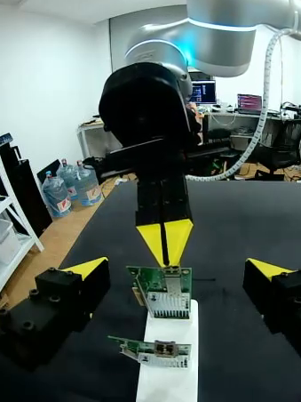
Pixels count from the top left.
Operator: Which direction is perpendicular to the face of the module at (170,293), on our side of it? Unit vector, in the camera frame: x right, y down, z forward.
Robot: (-0.13, 0.54, -0.83)
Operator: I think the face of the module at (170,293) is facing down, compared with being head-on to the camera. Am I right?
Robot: yes
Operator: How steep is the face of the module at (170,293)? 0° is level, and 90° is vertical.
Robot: 88 degrees
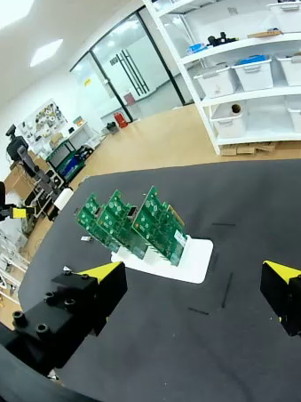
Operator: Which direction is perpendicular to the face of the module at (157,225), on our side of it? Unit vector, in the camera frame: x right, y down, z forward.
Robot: (0.77, 0.03, -0.64)
